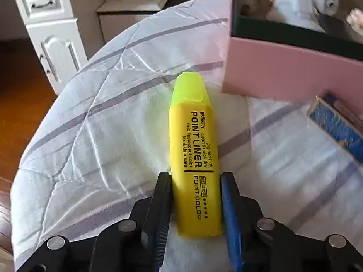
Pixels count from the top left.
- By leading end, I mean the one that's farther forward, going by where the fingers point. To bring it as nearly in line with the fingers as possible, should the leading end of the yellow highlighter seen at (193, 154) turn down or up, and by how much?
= Turn it 44 degrees down
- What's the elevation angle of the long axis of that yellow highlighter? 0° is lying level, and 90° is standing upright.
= 9 degrees
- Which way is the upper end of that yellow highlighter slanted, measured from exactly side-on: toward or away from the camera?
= Away
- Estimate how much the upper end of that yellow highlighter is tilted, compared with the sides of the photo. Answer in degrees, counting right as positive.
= -4
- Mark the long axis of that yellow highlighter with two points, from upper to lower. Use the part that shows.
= (187, 72) and (199, 237)
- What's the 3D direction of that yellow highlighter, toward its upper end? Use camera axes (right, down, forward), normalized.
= [-0.04, -0.89, 0.45]
